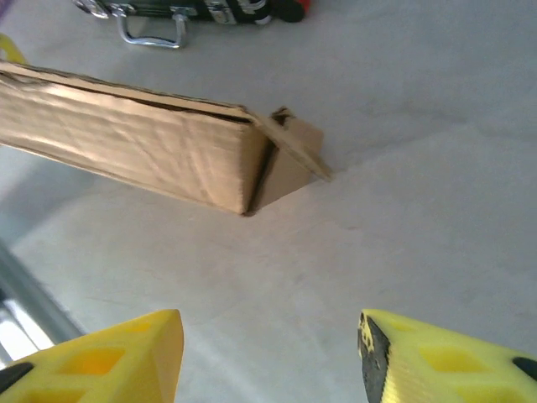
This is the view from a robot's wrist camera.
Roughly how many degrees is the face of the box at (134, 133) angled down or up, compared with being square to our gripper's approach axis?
Down by 7 degrees.
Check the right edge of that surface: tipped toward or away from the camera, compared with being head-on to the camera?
Toward.
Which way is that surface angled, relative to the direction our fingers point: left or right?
Left.
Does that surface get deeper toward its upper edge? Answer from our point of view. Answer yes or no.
No.
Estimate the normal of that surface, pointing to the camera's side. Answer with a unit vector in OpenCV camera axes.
x=-0.41, y=0.50, z=-0.76
